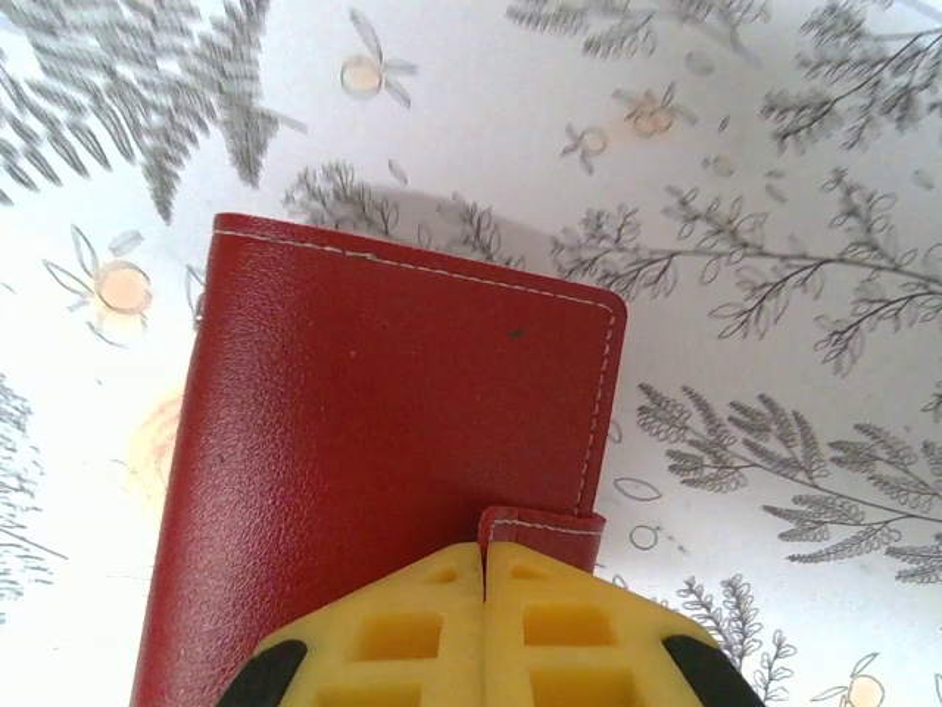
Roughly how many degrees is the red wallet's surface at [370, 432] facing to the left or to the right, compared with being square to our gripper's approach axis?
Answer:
8° to the right.
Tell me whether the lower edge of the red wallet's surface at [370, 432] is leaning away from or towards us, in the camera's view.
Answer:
Away from us.
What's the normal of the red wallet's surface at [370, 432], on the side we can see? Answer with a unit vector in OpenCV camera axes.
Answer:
[0.12, 0.08, -0.99]
